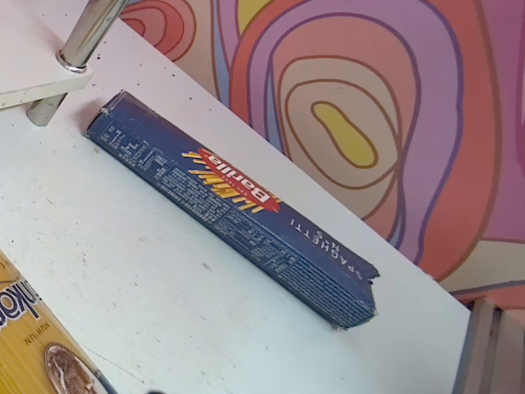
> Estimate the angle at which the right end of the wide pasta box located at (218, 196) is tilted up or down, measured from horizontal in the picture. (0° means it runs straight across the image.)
37 deg down
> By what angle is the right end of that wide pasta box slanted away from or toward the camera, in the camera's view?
14 deg away from the camera
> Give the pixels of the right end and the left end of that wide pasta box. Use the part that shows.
(376, 313) and (101, 109)
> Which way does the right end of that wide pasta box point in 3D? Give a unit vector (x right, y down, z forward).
(0.73, 0.62, 0.28)
